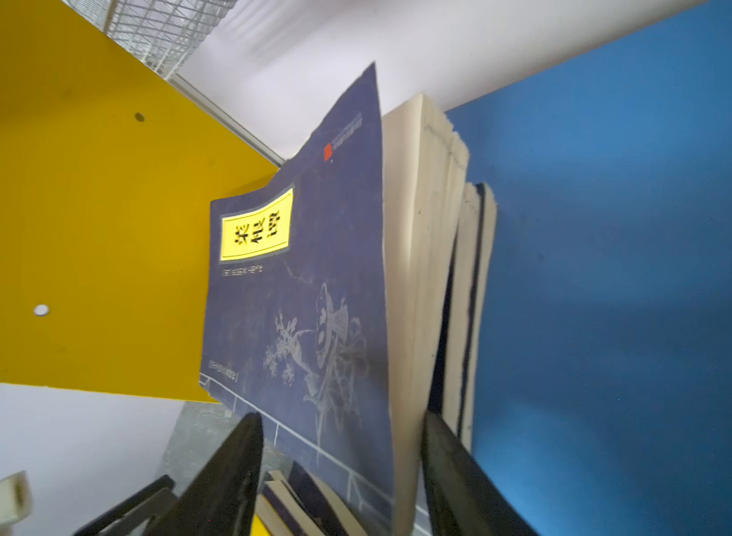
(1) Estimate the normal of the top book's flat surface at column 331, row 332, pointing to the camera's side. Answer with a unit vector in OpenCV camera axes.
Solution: (-0.74, -0.14, -0.66)
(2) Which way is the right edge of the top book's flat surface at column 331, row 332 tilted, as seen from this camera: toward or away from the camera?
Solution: Toward
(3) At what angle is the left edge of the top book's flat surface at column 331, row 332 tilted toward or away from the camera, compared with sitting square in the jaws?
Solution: Away by 53 degrees
